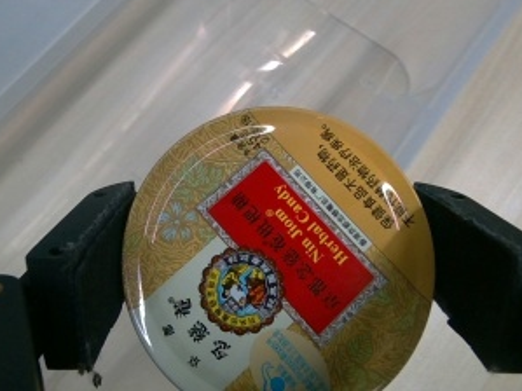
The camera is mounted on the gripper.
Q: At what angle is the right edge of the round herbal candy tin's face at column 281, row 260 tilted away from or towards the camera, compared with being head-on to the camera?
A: 8° away
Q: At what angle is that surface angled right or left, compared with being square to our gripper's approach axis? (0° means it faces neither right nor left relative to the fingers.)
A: 1° right
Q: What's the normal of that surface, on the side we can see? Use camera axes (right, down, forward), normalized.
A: x=0.08, y=-0.10, z=-0.99
